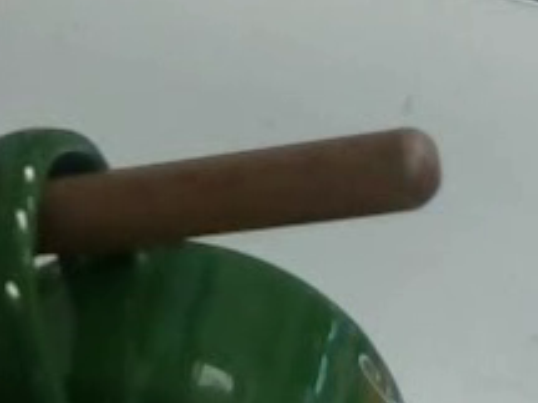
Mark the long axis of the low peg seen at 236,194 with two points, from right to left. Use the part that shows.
440,166 and 40,220
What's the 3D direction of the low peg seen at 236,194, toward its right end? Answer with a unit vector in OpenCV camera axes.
(0.95, -0.11, -0.29)
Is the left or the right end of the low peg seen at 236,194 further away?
Left.
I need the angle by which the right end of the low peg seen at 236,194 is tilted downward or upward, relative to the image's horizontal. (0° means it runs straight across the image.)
Up by 8°.
